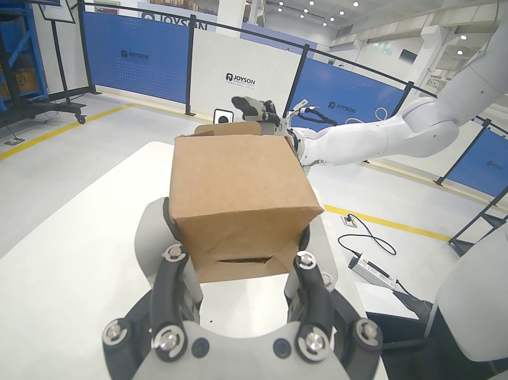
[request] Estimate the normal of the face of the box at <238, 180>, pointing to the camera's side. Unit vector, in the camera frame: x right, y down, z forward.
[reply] x=0.07, y=-0.67, z=-0.74
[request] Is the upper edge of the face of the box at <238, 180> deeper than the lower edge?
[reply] Yes
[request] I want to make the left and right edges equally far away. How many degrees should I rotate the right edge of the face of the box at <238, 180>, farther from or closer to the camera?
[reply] 0 degrees
